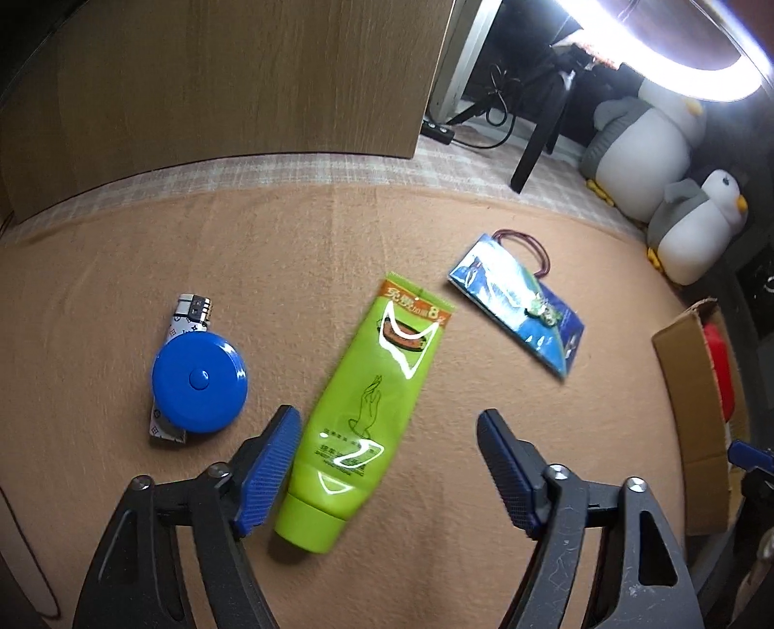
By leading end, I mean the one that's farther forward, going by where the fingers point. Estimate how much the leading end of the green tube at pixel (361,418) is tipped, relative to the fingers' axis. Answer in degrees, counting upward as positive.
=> 37
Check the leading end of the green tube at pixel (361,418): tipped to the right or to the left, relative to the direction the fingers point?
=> right
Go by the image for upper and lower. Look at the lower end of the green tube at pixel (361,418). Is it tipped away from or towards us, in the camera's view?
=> towards
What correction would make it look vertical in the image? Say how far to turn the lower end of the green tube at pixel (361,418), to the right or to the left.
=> turn it 27° right
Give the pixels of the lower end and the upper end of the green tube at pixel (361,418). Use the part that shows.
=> (296,545) and (426,288)
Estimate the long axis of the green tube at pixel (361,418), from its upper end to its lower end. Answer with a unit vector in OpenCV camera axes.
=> (-0.39, 0.69, -0.61)
